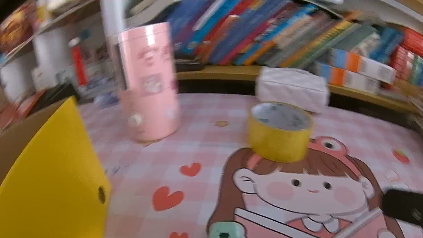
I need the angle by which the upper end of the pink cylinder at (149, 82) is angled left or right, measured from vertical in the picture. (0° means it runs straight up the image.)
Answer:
6 deg left.
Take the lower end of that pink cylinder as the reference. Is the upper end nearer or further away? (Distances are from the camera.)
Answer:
Nearer.
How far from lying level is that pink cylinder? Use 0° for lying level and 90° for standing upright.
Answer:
86 deg.
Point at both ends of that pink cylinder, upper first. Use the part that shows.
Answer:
(145, 25) and (157, 139)
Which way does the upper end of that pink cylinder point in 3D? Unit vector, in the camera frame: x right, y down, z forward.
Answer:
(0.00, -0.91, -0.42)
